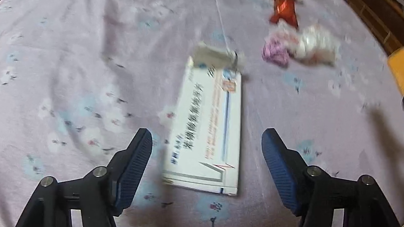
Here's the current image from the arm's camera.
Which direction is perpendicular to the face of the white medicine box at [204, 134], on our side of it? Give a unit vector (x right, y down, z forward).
[0.16, -0.47, -0.87]
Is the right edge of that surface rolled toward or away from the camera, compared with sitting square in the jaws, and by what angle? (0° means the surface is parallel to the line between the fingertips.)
away from the camera by 10 degrees
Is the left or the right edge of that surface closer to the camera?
the left edge
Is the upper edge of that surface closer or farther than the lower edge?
farther
